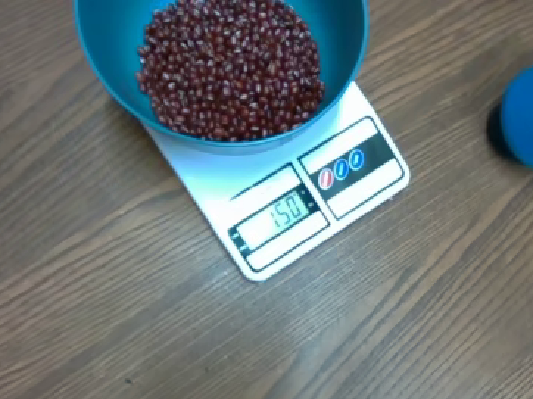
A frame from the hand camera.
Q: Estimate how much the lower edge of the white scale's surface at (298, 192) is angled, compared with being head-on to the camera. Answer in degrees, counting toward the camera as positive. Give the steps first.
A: Normal (right, down, forward): [0.06, -0.16, -0.98]
Result: 10
